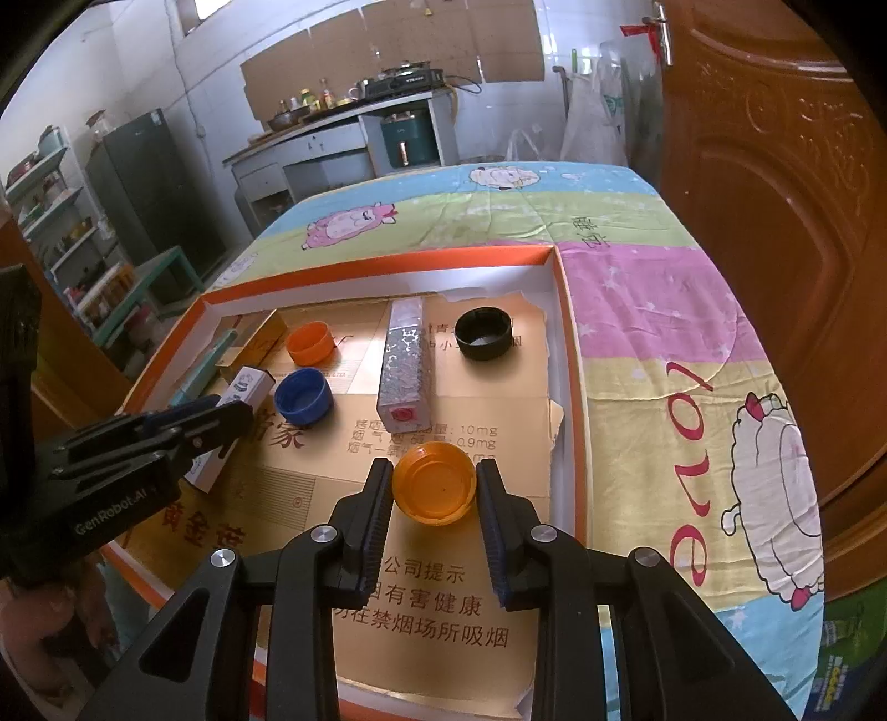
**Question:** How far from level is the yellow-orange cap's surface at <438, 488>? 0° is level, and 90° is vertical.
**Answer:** 22°

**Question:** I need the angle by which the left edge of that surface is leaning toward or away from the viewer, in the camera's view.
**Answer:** Away by 7°

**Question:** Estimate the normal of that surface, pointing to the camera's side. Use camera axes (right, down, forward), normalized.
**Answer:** [-0.11, -0.36, -0.93]

